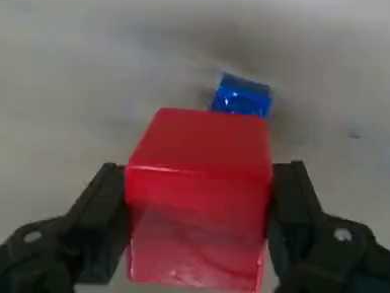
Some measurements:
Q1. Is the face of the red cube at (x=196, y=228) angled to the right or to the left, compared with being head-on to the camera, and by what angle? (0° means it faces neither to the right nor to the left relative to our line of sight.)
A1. 9 degrees left.

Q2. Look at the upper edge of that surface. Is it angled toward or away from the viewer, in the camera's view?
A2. Toward.

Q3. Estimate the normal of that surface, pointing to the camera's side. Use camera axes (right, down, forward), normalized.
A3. (-0.13, 0.46, -0.88)

